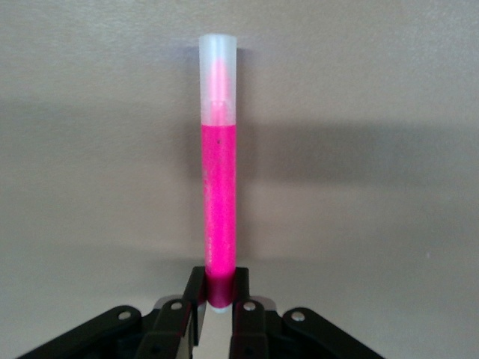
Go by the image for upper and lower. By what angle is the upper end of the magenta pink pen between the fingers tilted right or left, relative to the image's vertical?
1° left

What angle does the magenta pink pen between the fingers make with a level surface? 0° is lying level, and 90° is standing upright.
1°

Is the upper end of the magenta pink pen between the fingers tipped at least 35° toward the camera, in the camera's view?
no

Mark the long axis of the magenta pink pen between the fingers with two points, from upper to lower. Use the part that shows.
(218, 34) and (220, 309)

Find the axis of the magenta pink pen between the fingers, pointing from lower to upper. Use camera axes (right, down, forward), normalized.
x=0.01, y=-0.95, z=-0.30

